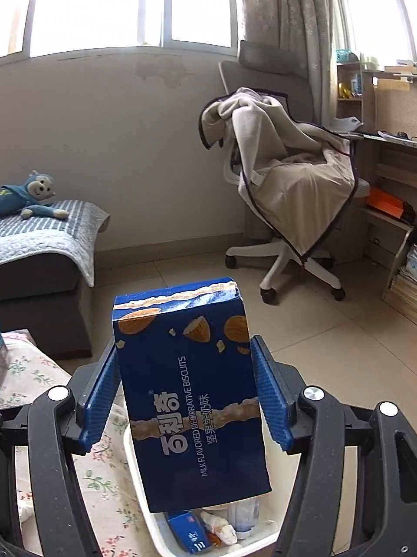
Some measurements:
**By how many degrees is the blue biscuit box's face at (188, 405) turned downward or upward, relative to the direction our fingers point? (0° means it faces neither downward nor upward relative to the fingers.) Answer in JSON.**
{"direction": "up", "degrees": 29}

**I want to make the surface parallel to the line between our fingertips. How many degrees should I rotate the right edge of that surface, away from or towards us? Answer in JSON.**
{"turn": "towards", "degrees": 1}

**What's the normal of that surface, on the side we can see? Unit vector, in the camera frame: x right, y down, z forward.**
x=0.09, y=-0.24, z=-0.97

